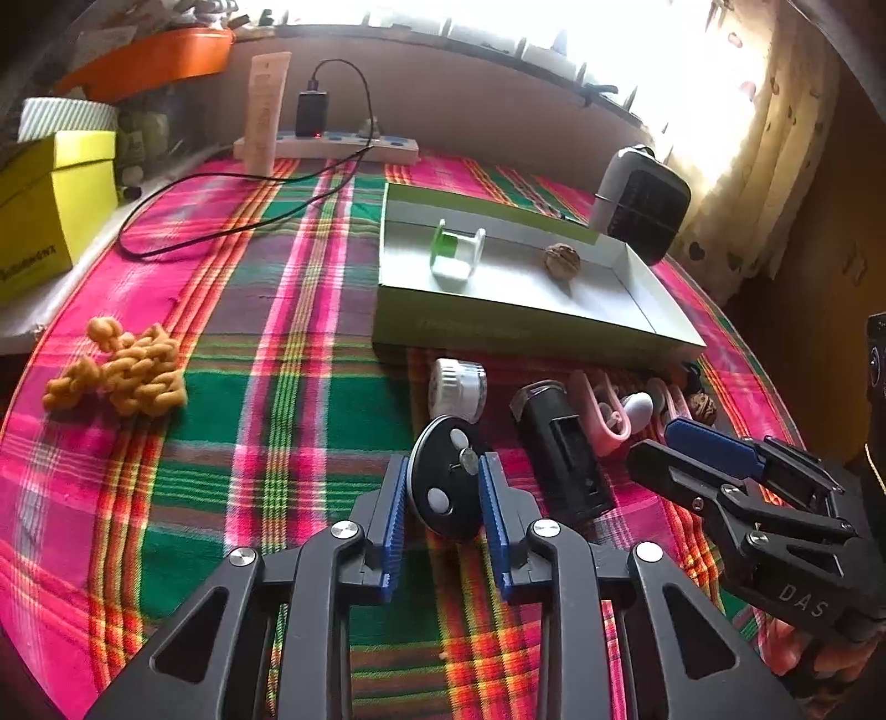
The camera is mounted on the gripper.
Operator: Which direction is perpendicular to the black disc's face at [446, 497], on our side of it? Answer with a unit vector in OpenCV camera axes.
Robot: (0.55, -0.27, -0.79)
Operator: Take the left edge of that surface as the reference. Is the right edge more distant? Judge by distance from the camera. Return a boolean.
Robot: True
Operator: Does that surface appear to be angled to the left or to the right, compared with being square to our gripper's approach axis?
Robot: Right
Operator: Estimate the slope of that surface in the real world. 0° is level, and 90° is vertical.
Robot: 29°
